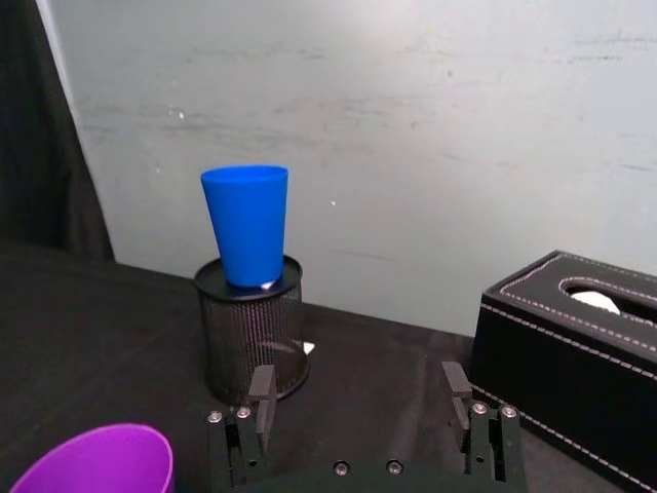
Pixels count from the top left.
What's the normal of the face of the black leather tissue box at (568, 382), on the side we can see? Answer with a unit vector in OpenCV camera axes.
(-0.77, 0.27, -0.57)
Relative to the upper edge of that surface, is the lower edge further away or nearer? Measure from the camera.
Further away
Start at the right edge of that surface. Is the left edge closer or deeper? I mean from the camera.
Deeper
